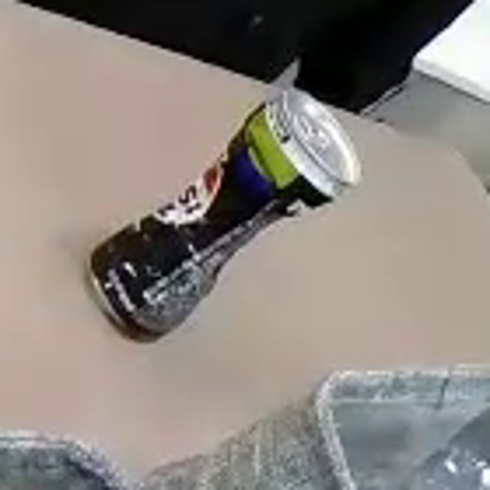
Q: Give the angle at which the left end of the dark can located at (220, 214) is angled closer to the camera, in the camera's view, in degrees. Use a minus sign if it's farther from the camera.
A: -22
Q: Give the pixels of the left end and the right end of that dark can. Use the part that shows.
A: (108, 317) and (335, 115)
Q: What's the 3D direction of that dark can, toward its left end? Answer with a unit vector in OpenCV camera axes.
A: x=-0.71, y=0.60, z=0.37
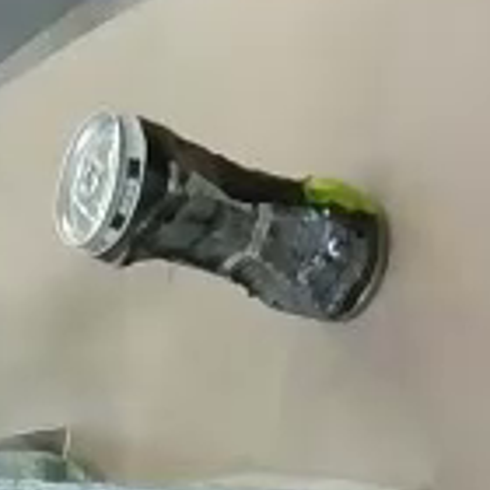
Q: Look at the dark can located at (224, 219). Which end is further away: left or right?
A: right
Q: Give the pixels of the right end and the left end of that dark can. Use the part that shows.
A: (383, 272) and (63, 172)
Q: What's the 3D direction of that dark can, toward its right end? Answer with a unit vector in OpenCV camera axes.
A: x=0.82, y=0.25, z=0.51
